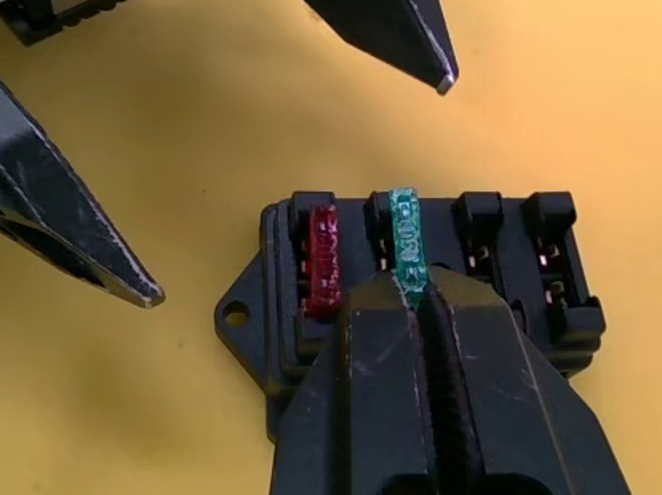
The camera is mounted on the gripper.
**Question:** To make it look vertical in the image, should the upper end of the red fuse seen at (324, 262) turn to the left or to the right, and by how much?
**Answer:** Turn it to the right by 2 degrees.

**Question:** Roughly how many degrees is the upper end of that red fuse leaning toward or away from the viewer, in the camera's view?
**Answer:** Away from the viewer by 24 degrees.

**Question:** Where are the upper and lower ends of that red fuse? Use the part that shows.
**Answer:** (322, 205) and (326, 320)

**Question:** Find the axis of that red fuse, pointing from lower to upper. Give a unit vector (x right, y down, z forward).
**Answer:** [-0.04, -0.90, 0.43]

